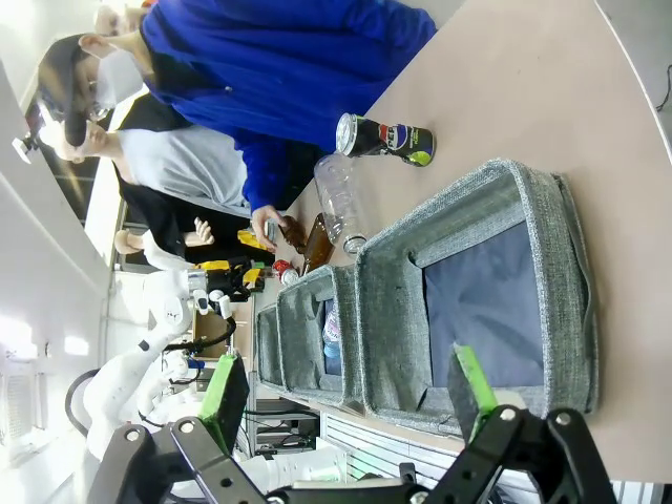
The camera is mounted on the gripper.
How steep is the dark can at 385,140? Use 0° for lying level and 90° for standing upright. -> 83 deg
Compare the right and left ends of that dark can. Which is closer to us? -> left
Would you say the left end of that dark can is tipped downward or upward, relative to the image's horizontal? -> up
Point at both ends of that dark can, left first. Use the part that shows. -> 336,134 and 435,148
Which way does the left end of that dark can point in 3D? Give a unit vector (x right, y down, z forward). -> (-0.94, -0.01, -0.33)
